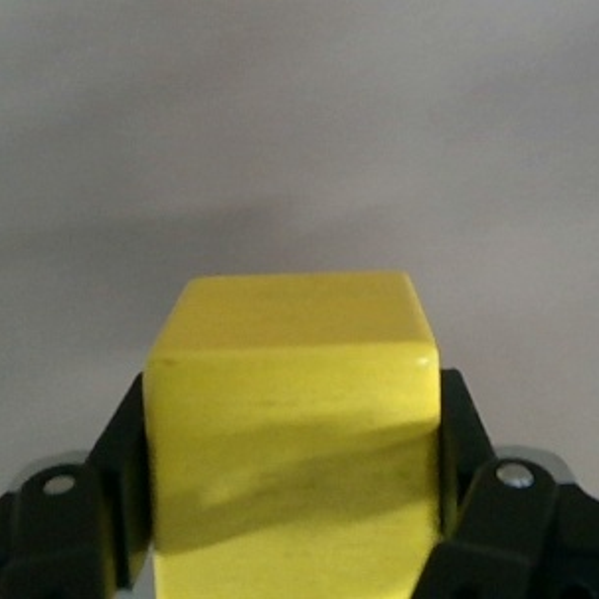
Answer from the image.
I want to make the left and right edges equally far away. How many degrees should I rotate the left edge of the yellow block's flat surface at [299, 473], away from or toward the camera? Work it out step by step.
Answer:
Normal (right, down, forward): (0.01, 0.27, -0.96)
Result: Turn it 1 degree away from the camera.
